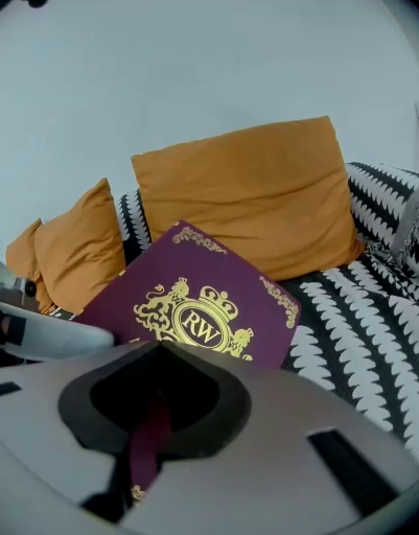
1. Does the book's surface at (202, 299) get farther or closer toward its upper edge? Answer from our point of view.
Farther.
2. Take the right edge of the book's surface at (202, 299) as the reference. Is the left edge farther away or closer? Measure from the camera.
Closer.
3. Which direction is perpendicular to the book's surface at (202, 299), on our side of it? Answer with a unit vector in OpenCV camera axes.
x=0.27, y=-0.43, z=-0.86
